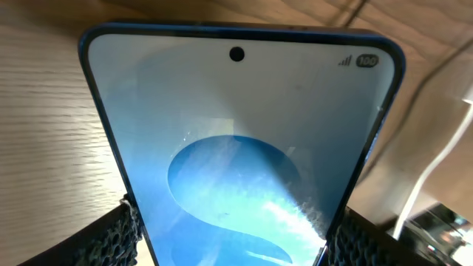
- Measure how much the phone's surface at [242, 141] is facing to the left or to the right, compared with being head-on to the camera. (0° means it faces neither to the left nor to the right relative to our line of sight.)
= 4° to the left
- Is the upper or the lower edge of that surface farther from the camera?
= The lower edge
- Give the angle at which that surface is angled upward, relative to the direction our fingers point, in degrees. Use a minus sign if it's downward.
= -3
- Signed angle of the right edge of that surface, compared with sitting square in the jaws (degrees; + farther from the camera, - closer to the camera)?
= -4
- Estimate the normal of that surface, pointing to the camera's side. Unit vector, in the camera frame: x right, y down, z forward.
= x=-0.08, y=0.49, z=-0.87
